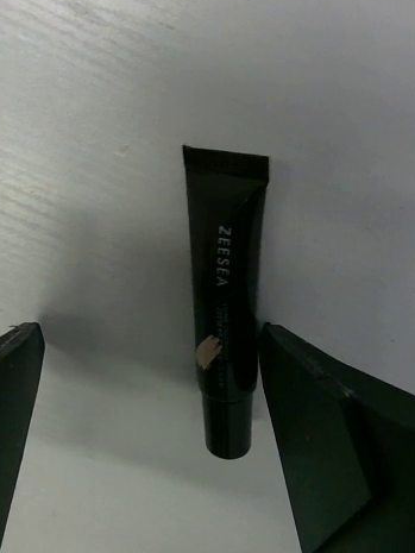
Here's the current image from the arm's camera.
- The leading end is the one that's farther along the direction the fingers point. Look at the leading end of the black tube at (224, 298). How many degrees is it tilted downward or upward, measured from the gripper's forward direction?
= upward by 61 degrees
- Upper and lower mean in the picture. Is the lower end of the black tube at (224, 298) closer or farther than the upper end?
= farther
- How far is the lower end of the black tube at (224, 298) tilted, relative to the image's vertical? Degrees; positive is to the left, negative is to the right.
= 0
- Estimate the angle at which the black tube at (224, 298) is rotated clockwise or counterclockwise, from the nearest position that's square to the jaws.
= counterclockwise by 3 degrees
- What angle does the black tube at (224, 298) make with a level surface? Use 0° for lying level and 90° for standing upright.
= 3 degrees
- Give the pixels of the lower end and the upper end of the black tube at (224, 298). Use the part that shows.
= (225, 458) and (223, 145)
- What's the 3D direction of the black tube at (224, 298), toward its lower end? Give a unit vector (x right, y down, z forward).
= x=0.02, y=0.93, z=0.37
